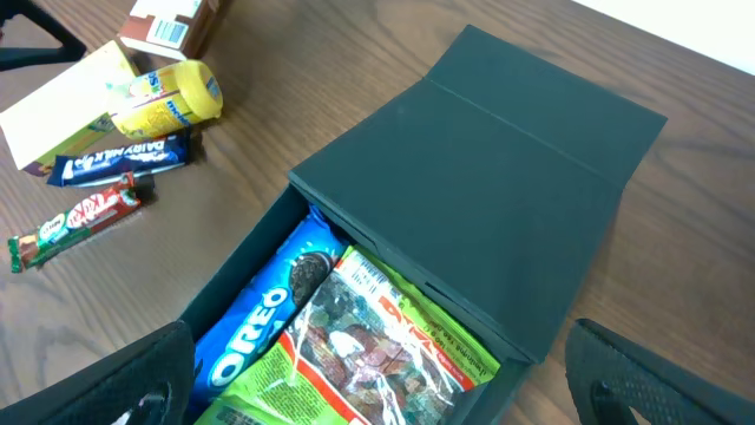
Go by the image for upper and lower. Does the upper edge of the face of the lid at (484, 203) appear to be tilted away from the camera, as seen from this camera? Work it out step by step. Normal (right, down, forward): [0.14, -0.61, -0.78]
Result: yes
